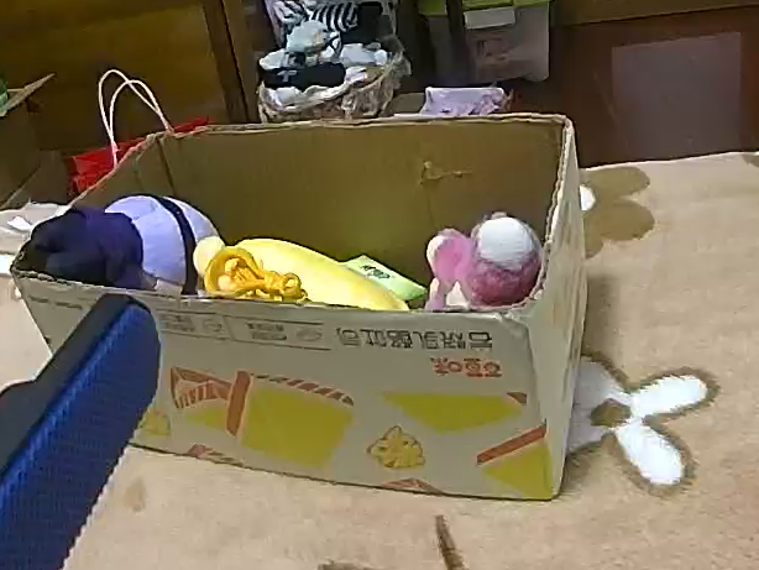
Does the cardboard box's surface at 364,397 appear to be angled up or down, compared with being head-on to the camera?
down
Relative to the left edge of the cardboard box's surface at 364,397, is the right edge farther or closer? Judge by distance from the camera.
closer
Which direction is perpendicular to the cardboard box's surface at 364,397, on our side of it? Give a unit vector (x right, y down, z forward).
(-0.28, 0.63, -0.72)
